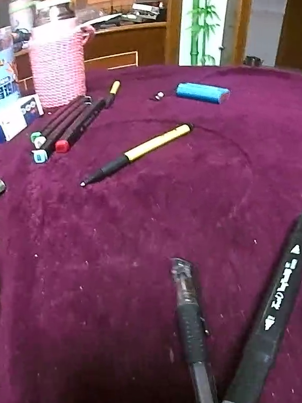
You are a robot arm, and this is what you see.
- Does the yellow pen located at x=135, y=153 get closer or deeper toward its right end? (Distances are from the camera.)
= deeper
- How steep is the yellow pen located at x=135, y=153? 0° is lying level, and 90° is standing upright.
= 0 deg
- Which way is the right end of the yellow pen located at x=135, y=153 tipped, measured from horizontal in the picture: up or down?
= up
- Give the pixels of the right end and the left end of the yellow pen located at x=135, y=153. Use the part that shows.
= x=192, y=126 and x=81, y=186
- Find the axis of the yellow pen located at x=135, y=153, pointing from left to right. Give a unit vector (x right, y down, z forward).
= [0.66, -0.48, 0.57]
